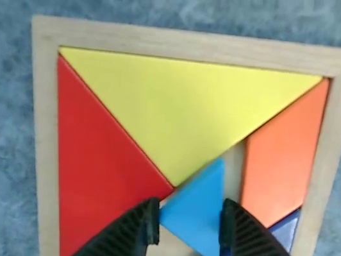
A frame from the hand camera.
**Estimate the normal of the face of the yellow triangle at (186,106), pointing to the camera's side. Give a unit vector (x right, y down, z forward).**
x=-0.11, y=0.20, z=-0.97

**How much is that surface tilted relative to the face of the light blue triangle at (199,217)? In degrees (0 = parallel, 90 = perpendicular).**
5°

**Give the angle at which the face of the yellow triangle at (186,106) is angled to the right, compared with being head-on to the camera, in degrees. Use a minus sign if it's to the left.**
-3

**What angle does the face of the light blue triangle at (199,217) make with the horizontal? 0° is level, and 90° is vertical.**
6°

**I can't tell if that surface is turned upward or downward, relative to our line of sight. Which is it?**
downward

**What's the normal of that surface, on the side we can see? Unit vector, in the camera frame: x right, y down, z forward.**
x=-0.03, y=0.23, z=-0.97

